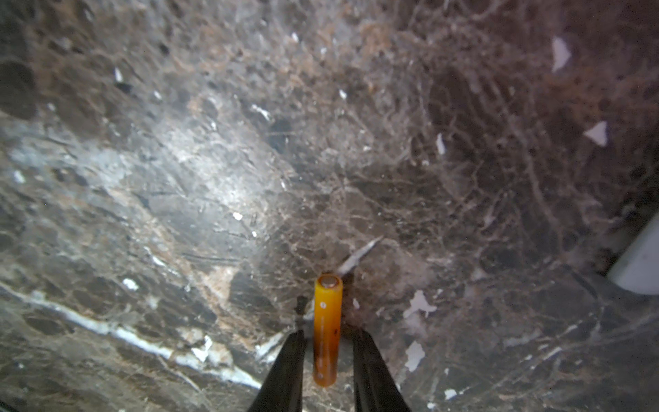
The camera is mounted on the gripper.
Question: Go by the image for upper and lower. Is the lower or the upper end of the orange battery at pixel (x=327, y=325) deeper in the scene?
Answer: the lower end

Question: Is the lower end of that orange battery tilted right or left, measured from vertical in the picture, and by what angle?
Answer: 3 degrees left

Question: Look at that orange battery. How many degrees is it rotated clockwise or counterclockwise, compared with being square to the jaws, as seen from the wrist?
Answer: 3 degrees clockwise

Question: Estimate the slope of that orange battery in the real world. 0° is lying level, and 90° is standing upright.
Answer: 1 degree

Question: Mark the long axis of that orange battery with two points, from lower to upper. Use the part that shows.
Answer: (x=323, y=386) and (x=330, y=273)

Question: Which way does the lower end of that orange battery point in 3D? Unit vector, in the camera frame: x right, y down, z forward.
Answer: x=-0.05, y=0.97, z=0.26

